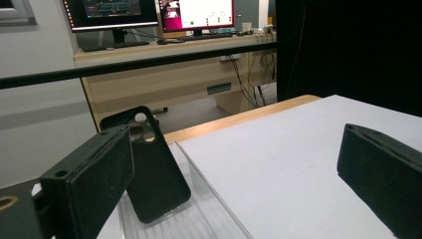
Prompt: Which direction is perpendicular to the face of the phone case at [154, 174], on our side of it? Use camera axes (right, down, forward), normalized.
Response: (0.28, -0.42, -0.86)

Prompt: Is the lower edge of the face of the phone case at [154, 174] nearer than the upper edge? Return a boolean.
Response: true

